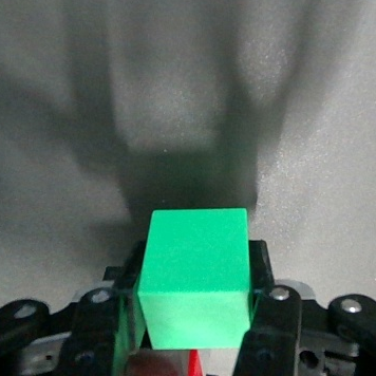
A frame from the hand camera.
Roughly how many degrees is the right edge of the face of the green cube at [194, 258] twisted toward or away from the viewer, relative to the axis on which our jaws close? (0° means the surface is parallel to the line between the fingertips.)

Away by 1°

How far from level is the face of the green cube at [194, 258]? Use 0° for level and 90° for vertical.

88°

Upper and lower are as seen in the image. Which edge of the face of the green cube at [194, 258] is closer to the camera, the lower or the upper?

Lower

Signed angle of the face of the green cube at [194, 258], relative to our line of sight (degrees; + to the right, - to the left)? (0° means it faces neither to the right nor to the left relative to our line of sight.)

-4

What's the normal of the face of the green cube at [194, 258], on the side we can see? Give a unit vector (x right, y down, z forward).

x=-0.07, y=-0.72, z=-0.69

